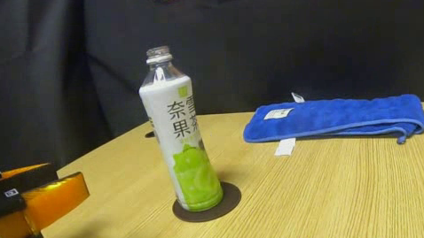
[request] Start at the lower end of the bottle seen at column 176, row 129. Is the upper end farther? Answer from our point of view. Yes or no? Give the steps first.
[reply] Ends: upper column 157, row 47; lower column 205, row 210
Axis, lower to upper (right, down, forward): x=-0.21, y=-0.94, z=-0.26
Result: No
